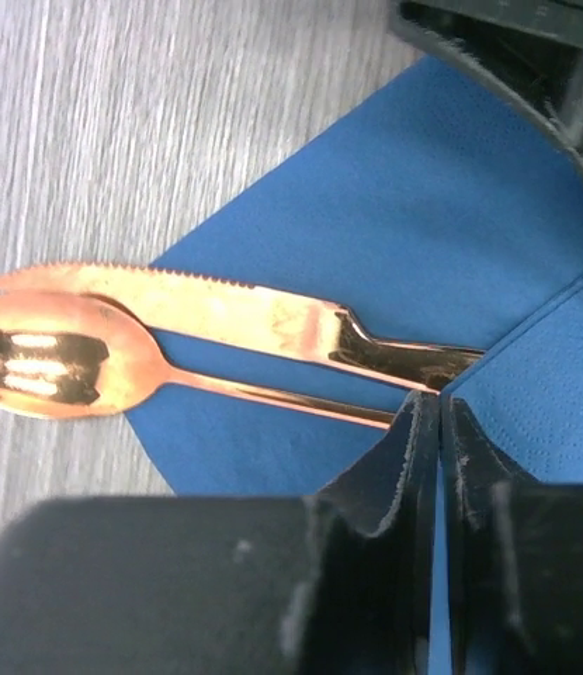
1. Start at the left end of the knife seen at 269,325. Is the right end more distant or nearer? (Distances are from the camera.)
Nearer.
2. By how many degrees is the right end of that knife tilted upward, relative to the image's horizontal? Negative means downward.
-15
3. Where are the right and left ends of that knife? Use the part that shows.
476,380 and 6,256
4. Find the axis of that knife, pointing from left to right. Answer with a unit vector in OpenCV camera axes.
(0.91, 0.25, -0.33)
